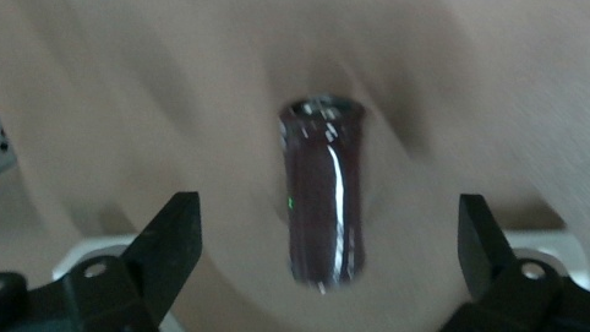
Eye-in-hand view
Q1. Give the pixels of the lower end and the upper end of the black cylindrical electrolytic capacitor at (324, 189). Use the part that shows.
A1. (327, 291) and (321, 96)

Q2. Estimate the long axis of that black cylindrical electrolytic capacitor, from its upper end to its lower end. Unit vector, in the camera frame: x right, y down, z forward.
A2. x=0.05, y=0.94, z=0.35

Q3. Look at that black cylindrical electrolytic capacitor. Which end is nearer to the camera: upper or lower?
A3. upper

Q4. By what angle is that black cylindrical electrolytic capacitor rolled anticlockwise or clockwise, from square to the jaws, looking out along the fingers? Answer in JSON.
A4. {"direction": "none", "degrees": 0}

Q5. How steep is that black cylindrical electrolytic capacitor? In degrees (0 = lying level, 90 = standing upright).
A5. 5 deg

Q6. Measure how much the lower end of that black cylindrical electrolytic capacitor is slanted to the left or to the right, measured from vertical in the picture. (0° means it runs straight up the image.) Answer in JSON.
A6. {"direction": "right", "degrees": 2}

